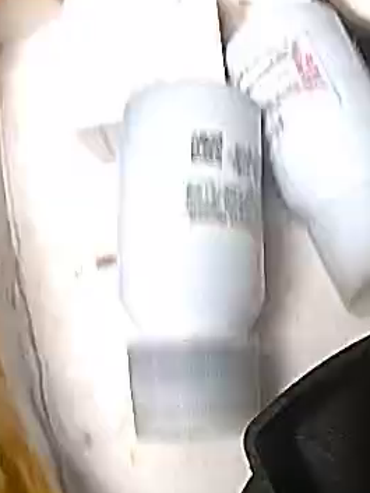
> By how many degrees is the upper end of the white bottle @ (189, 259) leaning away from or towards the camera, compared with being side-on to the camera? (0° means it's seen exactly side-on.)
Away by 9°
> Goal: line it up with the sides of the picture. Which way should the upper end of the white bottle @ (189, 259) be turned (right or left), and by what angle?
Turn it left by 1°
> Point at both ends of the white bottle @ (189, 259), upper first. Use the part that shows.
(197, 80) and (191, 437)
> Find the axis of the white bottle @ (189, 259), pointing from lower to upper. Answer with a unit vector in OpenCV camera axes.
[0.02, -0.99, 0.16]
